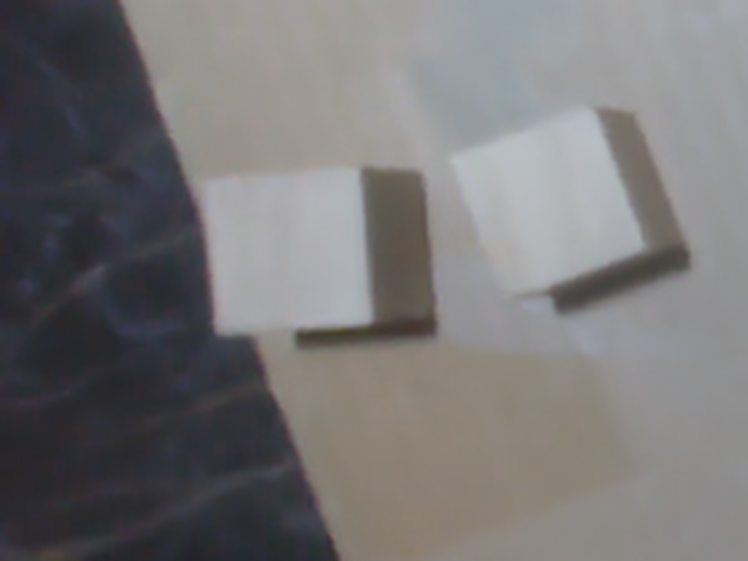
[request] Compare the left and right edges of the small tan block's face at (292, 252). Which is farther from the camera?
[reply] the left edge
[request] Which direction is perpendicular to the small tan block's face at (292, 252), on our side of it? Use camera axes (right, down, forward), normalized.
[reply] x=-0.40, y=0.03, z=-0.91
